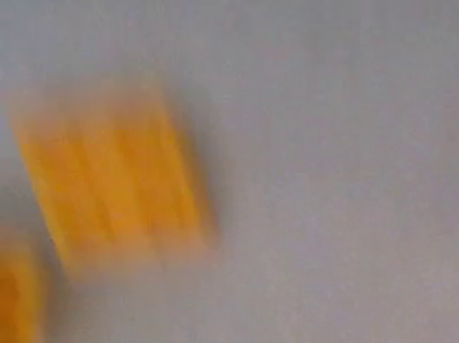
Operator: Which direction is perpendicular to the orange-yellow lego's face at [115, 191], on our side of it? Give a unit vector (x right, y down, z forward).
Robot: (-0.30, 0.00, -0.95)
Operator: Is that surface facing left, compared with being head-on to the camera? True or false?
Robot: True.
